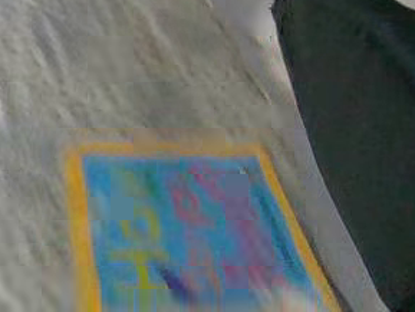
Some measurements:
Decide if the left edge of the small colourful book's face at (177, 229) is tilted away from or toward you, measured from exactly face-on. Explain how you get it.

Normal (right, down, forward): (0.26, -0.64, -0.73)
Result: Toward

